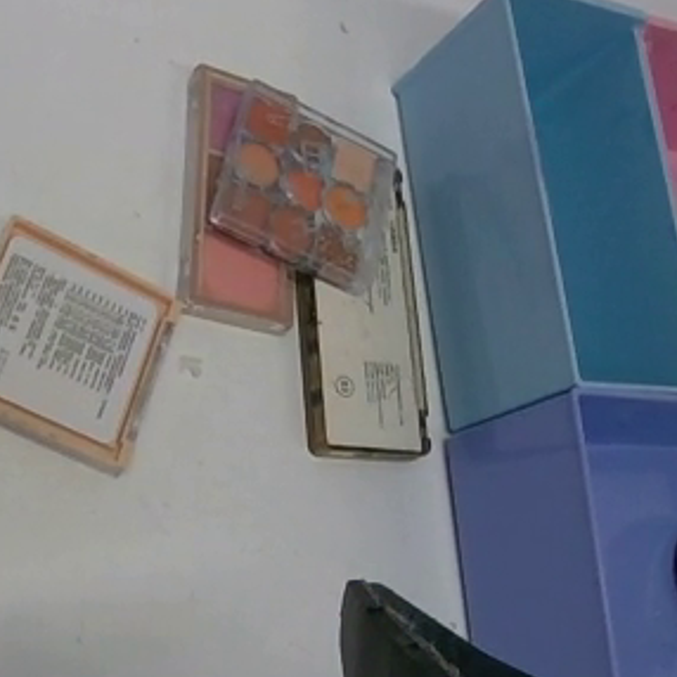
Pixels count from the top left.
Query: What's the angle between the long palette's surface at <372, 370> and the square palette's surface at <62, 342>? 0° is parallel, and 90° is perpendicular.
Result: 1 degree
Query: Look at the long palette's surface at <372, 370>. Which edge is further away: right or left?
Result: The right edge
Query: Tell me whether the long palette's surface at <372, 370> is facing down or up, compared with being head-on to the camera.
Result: Up
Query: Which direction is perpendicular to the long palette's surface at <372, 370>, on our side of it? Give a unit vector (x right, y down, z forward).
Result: (0.55, -0.33, -0.77)
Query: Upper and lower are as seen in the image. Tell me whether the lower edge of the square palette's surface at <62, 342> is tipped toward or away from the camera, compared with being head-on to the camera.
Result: Toward the camera
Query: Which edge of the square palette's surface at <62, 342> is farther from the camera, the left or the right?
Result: The right edge
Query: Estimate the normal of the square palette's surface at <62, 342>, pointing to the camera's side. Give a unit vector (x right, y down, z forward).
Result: (0.56, -0.32, -0.76)
